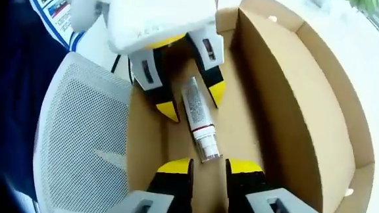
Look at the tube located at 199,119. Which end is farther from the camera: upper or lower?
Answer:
The upper end
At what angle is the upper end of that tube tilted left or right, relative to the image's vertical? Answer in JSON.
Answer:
{"direction": "left", "degrees": 16}
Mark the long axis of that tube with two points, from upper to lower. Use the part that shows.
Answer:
188,78 and 212,160
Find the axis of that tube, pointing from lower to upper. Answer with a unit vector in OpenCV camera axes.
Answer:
x=-0.22, y=-0.89, z=0.41
